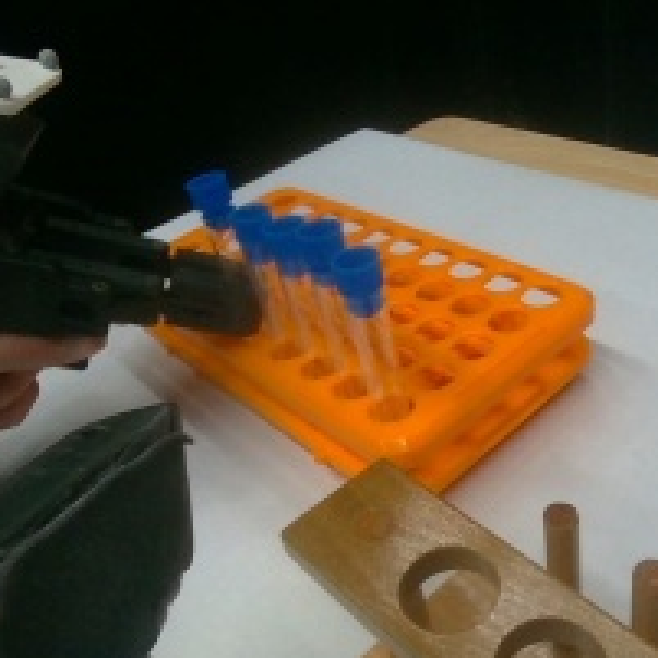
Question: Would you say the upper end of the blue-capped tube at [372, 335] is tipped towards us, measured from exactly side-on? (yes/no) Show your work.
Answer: Ends: upper [351, 247]; lower [392, 421]
Axis, lower to upper (right, down, forward): (-0.21, -0.77, -0.60)
Result: yes

